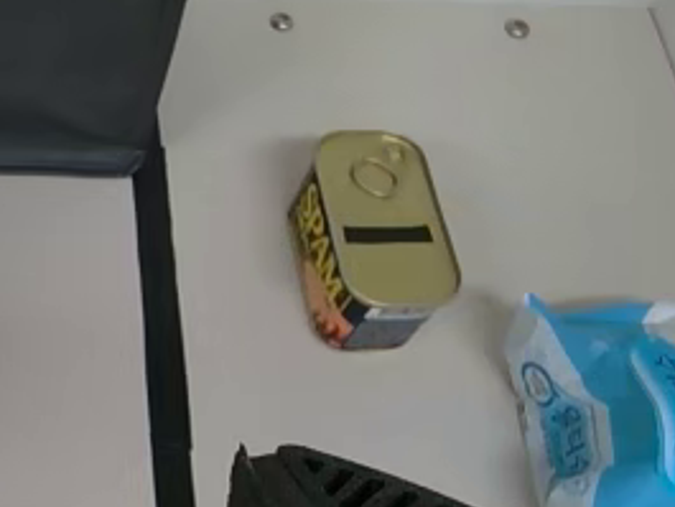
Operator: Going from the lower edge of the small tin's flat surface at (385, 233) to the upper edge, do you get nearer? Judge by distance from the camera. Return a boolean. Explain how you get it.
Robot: Normal (right, down, forward): [0.29, -0.55, -0.78]
Result: false
